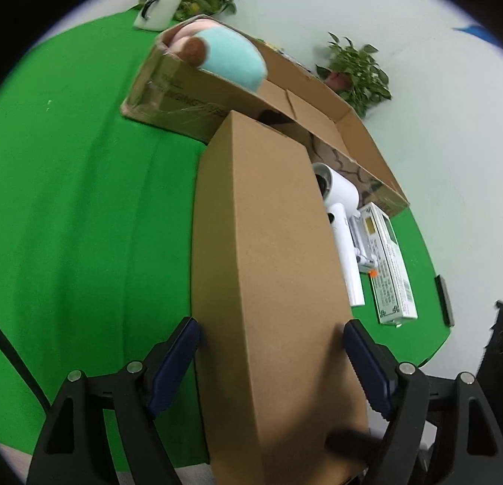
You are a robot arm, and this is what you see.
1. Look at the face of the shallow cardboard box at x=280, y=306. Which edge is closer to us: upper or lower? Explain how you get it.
Normal (right, down, forward): x=0.47, y=-0.45, z=-0.75
Result: Lower
